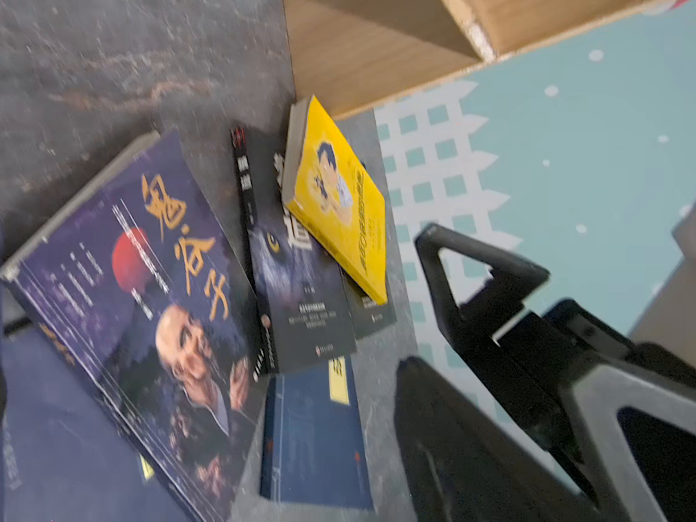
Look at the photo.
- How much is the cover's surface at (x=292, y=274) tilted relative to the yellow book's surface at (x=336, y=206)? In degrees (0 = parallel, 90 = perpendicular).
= 4 degrees
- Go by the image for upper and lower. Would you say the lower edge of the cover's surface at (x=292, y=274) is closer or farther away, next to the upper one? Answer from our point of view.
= Closer
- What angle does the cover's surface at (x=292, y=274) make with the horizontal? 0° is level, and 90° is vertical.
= 4 degrees
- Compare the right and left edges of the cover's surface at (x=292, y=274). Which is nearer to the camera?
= The left edge
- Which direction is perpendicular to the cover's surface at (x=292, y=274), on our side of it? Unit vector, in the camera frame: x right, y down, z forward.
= (0.88, -0.19, -0.43)
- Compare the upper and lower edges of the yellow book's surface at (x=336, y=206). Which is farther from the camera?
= The upper edge
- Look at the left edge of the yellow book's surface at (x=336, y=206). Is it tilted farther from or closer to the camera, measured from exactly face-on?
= Closer to the camera
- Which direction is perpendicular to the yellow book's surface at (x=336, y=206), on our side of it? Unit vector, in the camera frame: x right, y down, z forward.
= (0.90, -0.13, -0.41)
